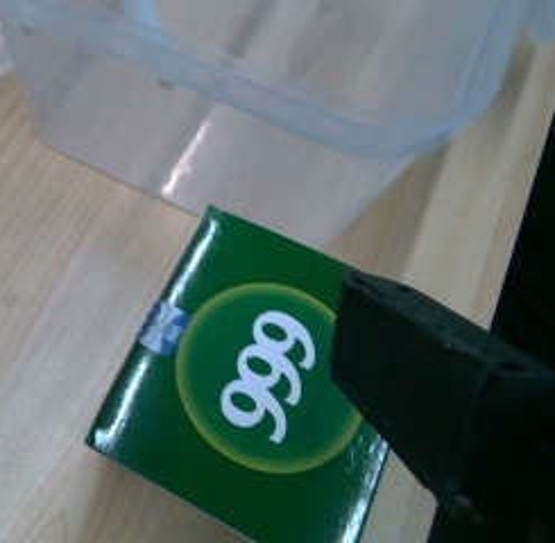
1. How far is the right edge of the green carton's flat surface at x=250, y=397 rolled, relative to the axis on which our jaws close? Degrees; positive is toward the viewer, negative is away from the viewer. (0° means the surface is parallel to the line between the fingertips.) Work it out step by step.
Normal (right, down, forward): x=0.28, y=-0.36, z=-0.89
Line between the fingertips: x=0.94, y=0.00, z=0.34
Result: 3
